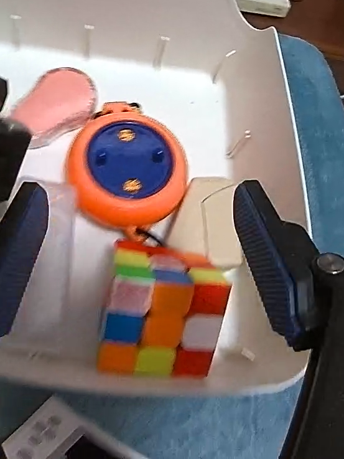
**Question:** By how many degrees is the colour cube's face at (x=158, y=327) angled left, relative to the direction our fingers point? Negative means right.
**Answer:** -4

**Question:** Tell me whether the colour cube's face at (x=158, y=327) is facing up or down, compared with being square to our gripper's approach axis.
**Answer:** up

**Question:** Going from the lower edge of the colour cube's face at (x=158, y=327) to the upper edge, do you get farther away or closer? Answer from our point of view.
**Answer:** closer

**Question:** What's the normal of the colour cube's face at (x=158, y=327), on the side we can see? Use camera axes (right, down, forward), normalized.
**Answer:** [0.15, 0.20, -0.97]

